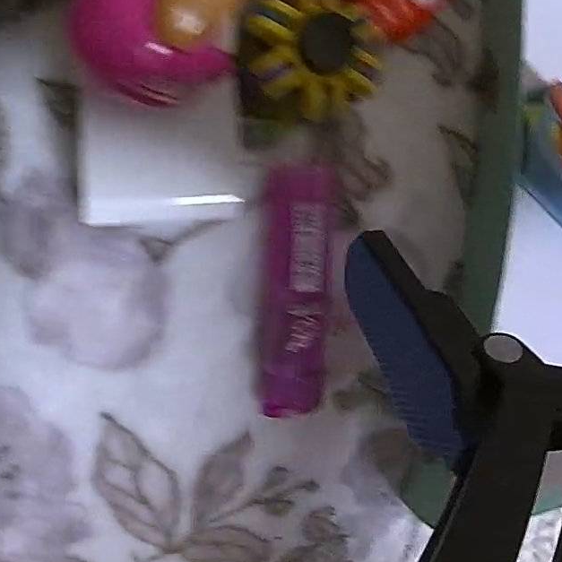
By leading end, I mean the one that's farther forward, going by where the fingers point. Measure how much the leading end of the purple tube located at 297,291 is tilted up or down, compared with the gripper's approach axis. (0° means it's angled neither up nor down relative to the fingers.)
Up by 63 degrees

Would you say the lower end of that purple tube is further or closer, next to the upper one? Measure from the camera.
Further

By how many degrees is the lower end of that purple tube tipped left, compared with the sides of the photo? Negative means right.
5

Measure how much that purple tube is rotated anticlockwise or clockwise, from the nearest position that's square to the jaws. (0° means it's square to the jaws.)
Clockwise by 4 degrees

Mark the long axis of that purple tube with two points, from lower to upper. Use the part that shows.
283,418 and 305,162

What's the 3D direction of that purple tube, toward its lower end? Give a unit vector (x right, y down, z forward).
[-0.06, 0.99, 0.14]

